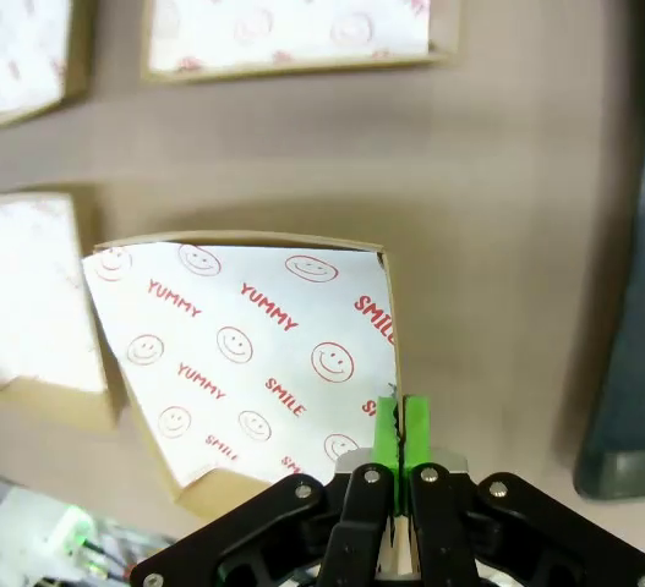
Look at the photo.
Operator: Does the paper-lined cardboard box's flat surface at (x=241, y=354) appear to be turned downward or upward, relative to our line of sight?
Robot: down
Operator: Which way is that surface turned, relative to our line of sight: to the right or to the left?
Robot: left
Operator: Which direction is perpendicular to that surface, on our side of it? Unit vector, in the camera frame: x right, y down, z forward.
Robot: [-0.28, 0.39, -0.88]
